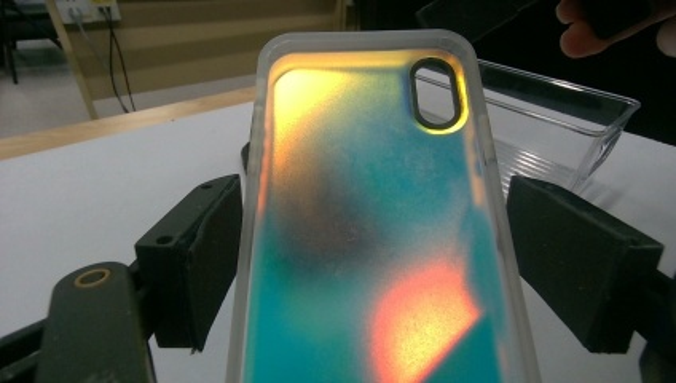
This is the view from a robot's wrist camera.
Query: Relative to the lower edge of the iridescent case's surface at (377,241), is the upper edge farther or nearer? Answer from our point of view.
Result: Farther
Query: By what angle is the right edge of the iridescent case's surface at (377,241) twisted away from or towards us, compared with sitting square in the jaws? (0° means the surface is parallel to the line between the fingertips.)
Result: 1 degree towards
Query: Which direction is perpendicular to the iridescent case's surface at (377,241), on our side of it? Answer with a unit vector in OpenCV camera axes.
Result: x=-0.01, y=-0.39, z=-0.92
